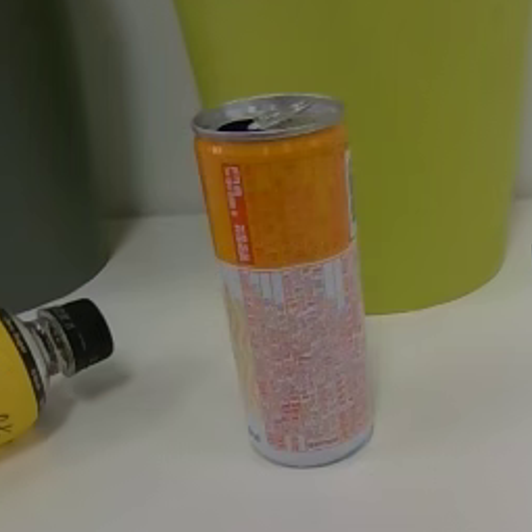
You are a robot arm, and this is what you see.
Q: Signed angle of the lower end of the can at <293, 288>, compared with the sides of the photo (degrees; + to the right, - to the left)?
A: 9
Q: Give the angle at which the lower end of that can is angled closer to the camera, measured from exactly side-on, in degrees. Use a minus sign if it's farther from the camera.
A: -26
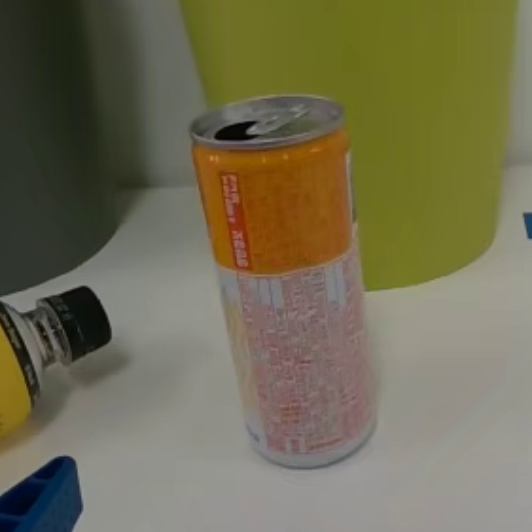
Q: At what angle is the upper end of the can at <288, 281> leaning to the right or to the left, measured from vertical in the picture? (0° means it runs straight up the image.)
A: To the left by 8°
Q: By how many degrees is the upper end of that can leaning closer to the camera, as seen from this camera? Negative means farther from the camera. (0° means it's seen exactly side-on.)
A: 31
